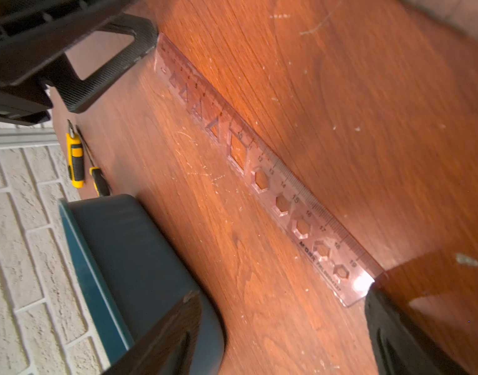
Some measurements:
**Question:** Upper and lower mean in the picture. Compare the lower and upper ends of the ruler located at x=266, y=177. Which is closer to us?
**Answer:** The lower end.

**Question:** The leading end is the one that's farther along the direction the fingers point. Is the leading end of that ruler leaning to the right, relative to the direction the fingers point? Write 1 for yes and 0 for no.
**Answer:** 0

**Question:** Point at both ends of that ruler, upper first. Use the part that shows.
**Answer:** x=150, y=42 and x=367, y=293

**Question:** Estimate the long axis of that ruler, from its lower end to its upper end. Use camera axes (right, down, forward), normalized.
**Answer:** [-0.57, -0.68, 0.46]

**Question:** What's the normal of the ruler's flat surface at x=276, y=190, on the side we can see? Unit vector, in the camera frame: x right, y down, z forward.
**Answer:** [-0.76, 0.22, -0.61]

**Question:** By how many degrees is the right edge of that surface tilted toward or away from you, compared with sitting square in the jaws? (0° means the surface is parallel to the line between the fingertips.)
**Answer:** Toward me by 36°.

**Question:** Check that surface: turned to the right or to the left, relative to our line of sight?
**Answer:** To the left.

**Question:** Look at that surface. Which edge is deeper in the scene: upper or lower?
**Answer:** The lower edge.

